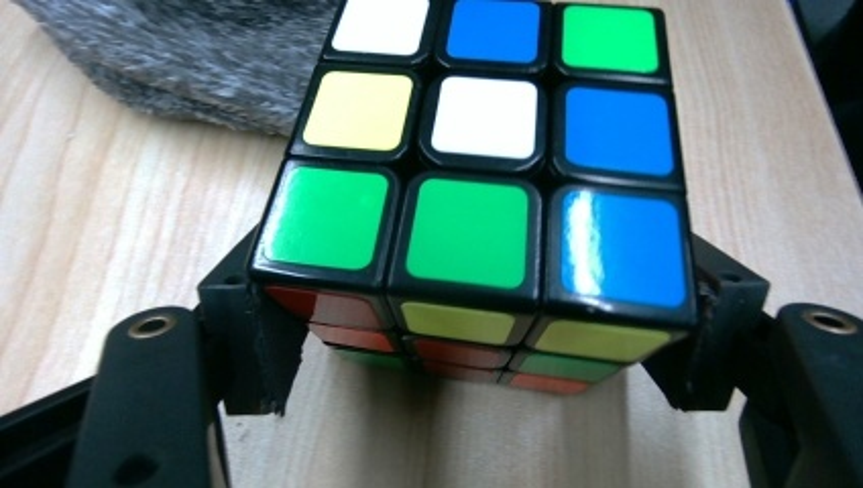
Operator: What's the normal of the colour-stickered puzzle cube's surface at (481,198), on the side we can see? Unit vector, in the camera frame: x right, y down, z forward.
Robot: (-0.07, -0.39, -0.92)
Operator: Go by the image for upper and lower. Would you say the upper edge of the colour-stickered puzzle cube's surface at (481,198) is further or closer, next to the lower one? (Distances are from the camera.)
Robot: Further
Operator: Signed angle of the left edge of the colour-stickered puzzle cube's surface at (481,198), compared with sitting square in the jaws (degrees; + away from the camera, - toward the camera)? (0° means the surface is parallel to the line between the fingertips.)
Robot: 4
